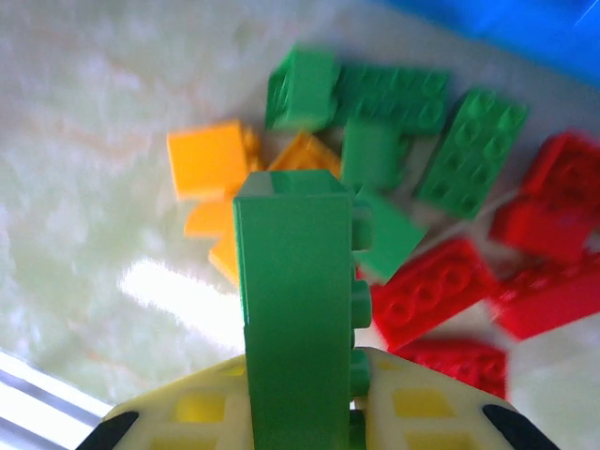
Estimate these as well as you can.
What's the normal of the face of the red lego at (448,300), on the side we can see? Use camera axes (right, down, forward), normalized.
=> x=-0.13, y=-0.04, z=-0.99
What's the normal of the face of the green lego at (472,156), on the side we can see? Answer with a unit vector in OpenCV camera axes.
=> x=-0.11, y=0.04, z=-0.99
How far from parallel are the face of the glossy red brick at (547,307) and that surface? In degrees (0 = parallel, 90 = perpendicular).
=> 1 deg.
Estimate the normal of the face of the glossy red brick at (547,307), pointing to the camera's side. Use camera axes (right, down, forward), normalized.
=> x=-0.09, y=0.04, z=-1.00
